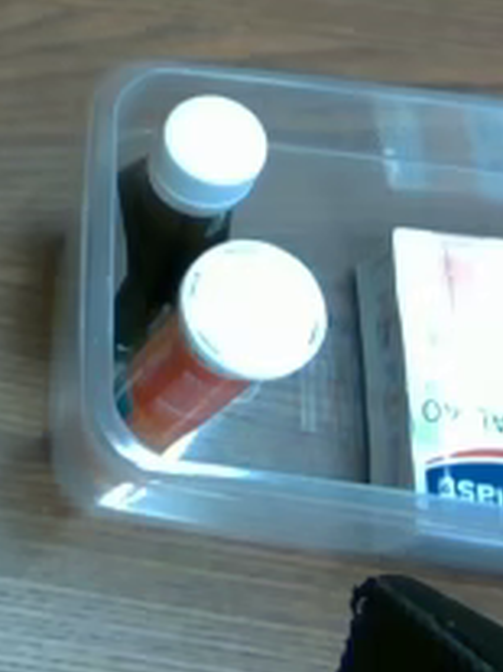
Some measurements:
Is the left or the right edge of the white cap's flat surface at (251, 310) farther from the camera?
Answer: Right
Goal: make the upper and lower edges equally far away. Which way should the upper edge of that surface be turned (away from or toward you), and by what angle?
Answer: Turn it toward me by 20 degrees
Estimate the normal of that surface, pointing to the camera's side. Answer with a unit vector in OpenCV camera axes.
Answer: x=0.29, y=-0.30, z=-0.91
